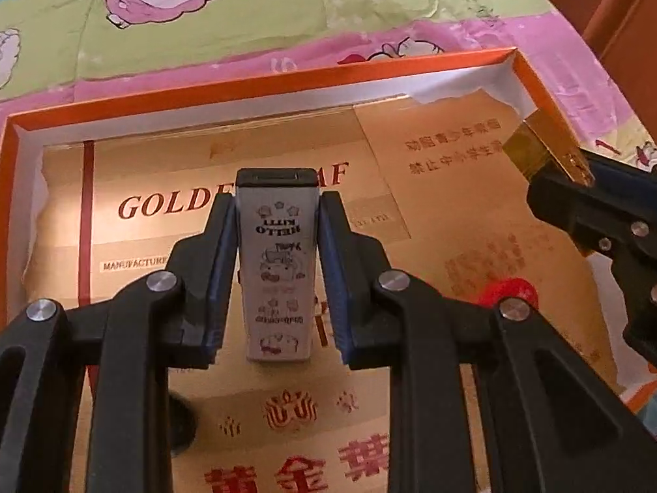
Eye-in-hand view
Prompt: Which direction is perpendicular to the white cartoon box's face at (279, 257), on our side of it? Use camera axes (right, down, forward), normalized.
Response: (0.08, 0.54, -0.84)

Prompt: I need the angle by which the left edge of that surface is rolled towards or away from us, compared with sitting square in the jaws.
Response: 3 deg away

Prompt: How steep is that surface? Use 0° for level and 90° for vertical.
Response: 52 deg

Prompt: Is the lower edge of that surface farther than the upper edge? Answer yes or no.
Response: yes

